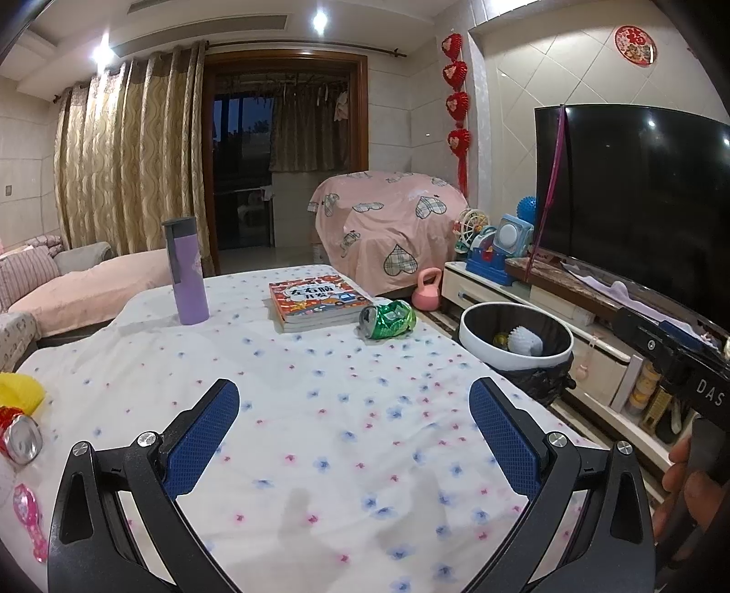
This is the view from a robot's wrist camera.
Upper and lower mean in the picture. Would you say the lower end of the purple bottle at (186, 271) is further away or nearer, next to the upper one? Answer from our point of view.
further away
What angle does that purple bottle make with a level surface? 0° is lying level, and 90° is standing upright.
88 degrees
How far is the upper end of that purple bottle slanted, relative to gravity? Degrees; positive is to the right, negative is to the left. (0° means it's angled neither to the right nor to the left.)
1
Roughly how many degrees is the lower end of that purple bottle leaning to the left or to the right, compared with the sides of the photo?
8 degrees right
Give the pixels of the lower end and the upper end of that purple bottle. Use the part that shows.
(195, 324) and (181, 218)
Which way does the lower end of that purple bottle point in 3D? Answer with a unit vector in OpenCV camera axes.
x=-0.05, y=0.93, z=0.36
